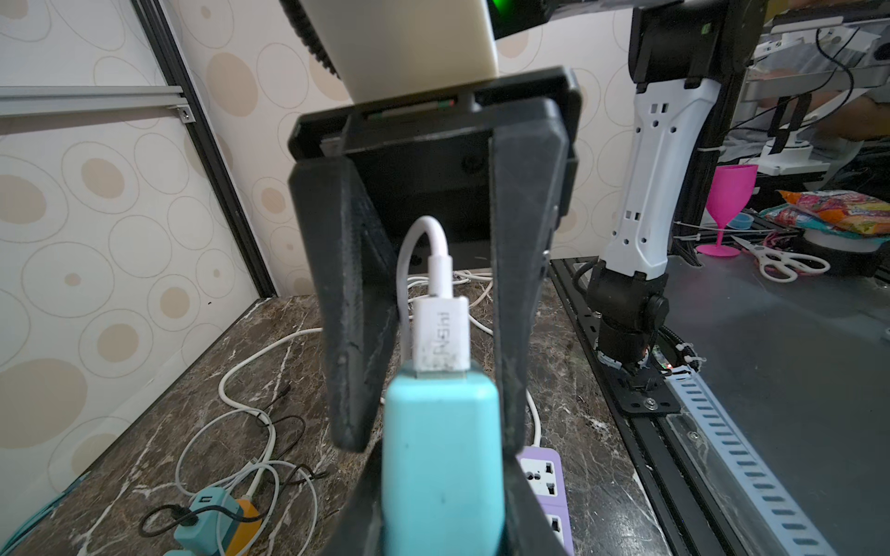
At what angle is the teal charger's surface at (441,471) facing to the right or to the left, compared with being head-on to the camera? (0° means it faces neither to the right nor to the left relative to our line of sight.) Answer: 1 deg to the right
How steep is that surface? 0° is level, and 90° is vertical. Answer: 53 deg
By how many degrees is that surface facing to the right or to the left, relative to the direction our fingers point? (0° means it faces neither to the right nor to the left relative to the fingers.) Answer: 0 deg
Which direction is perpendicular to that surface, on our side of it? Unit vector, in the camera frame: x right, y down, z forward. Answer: [0.03, -0.15, -0.99]
